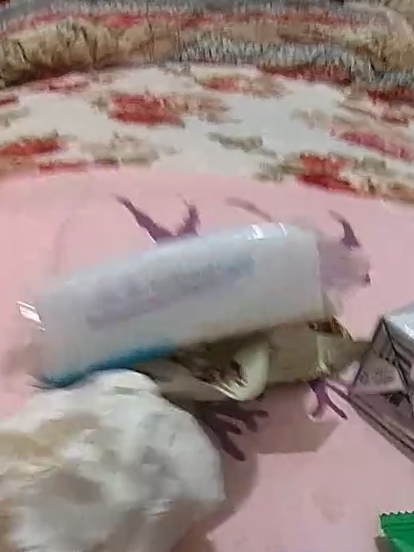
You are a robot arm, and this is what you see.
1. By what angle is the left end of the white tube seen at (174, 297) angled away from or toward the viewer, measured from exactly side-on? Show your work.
Ends: left (27, 349); right (326, 265)
Axis, right to left (right, down, forward): x=-0.97, y=0.18, z=-0.14
Result: 5° toward the viewer.
